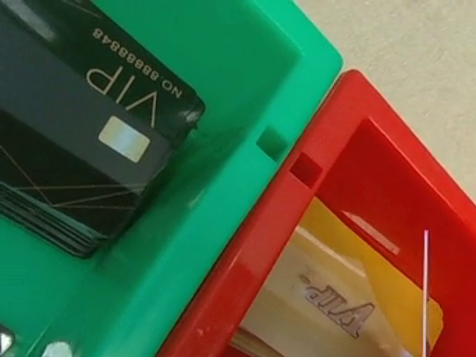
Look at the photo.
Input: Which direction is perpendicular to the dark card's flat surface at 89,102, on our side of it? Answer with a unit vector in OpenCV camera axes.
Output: x=0.34, y=-0.19, z=-0.92
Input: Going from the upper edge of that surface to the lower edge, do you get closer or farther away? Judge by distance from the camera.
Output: Closer.
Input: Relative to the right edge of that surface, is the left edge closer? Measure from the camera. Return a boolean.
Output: True
